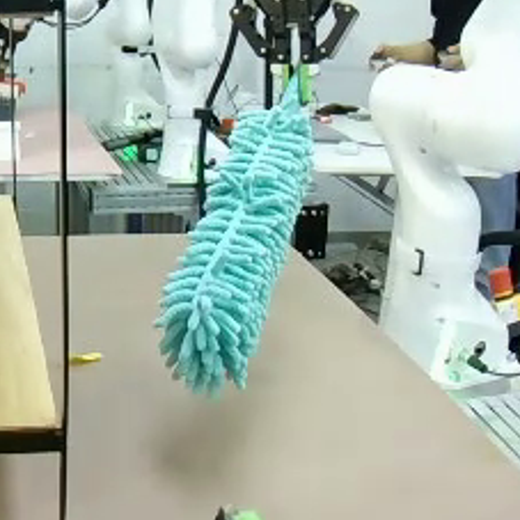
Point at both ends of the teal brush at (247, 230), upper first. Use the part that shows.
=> (300, 71) and (188, 387)
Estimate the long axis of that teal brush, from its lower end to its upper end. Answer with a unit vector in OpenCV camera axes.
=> (0.26, -0.73, 0.63)
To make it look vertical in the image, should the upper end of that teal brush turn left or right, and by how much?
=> turn it left by 19 degrees
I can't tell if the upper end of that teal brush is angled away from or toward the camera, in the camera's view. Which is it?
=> away
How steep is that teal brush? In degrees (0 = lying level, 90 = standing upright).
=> 31 degrees
